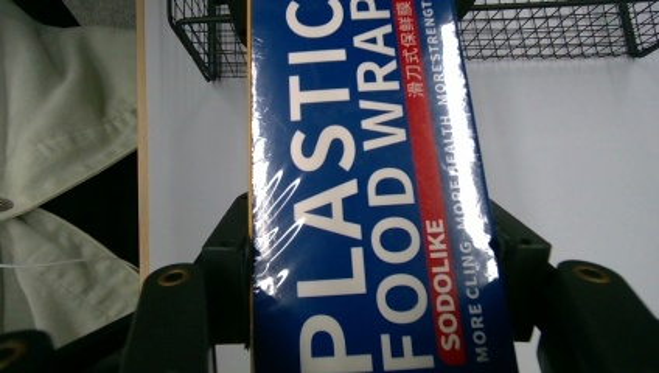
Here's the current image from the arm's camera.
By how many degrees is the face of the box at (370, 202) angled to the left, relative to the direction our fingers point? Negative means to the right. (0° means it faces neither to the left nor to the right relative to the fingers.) 2
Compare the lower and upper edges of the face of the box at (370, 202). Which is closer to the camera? Lower.
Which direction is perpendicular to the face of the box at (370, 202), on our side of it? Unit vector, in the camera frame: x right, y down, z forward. [-0.02, -0.21, -0.98]
